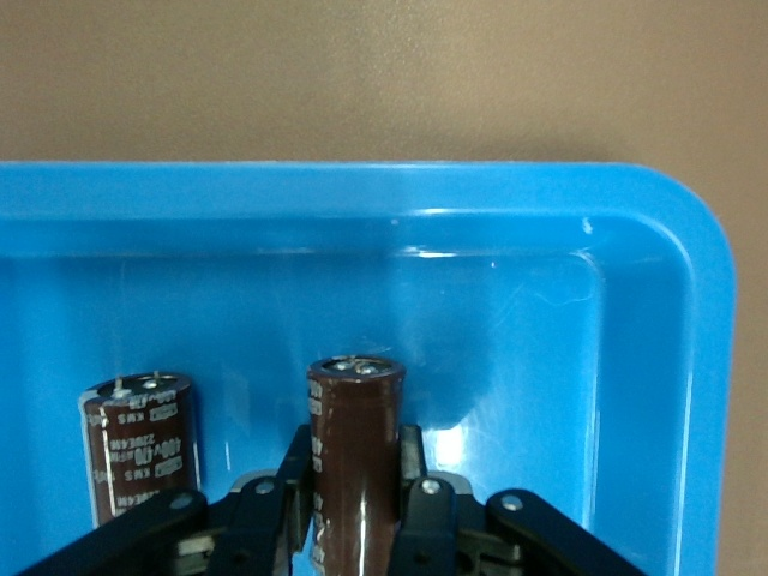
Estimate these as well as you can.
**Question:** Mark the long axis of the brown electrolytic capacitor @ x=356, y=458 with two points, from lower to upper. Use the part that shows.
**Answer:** x=357, y=575 and x=356, y=356

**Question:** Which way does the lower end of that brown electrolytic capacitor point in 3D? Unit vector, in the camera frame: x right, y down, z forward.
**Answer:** (0.00, 1.00, 0.07)

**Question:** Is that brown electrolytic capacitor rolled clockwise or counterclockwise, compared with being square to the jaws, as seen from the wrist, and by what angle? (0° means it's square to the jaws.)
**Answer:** 1° clockwise

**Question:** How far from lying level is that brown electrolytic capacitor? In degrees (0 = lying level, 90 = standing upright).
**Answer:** 1°

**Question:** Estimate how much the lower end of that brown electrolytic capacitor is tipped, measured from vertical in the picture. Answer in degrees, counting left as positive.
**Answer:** 0

